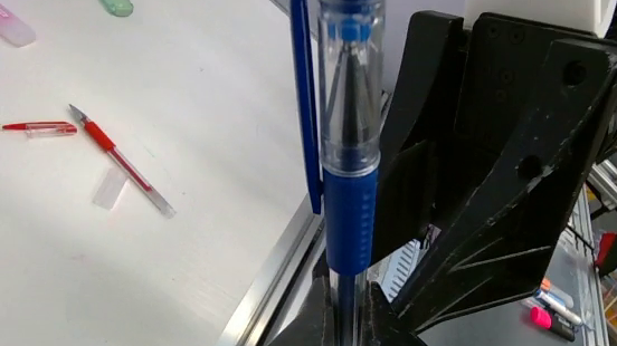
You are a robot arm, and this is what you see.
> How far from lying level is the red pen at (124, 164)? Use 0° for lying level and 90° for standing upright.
3 degrees.
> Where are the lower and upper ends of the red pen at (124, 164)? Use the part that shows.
(172, 216) and (70, 105)
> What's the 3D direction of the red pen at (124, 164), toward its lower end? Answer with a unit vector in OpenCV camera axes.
(0.65, 0.76, -0.06)
